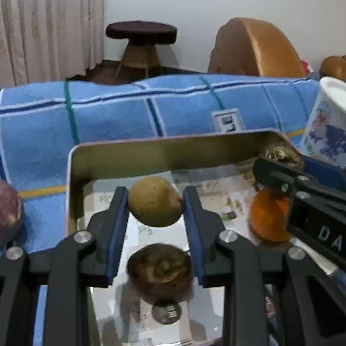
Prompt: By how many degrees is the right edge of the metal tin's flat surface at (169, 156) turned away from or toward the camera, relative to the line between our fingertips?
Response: away by 14°

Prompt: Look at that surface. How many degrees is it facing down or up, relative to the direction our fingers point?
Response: down by 26°

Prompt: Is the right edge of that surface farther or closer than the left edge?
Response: farther

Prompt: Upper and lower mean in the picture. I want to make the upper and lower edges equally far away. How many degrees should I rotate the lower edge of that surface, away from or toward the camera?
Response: turn it toward the camera by 47°

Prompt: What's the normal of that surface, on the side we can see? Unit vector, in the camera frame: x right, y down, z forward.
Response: (0.29, 0.75, -0.59)

